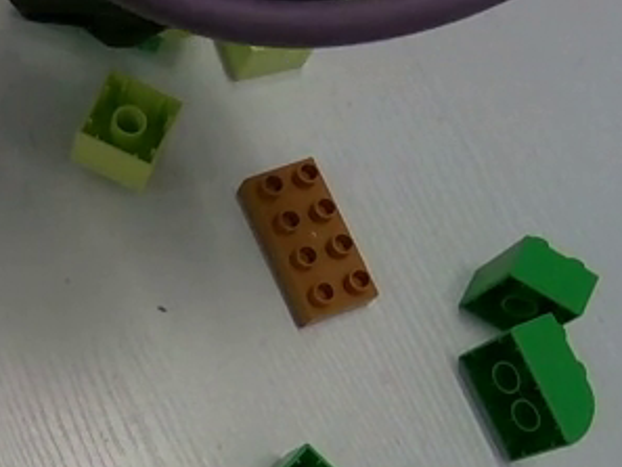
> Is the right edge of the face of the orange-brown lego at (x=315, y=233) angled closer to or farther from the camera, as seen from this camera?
Farther from the camera
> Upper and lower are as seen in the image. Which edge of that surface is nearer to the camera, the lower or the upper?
The lower edge
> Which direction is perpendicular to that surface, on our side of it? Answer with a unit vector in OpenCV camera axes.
x=0.34, y=-0.43, z=-0.83
